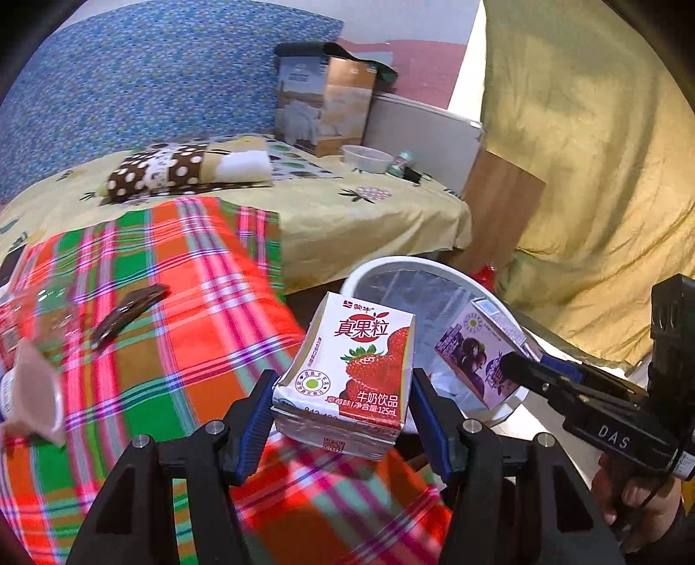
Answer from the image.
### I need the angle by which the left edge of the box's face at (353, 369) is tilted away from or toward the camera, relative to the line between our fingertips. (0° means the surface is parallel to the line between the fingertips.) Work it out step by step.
Normal (right, down, forward): [0.14, -0.81, -0.57]
Line between the fingertips: [1.00, 0.01, 0.02]
Result: Toward the camera by 7 degrees

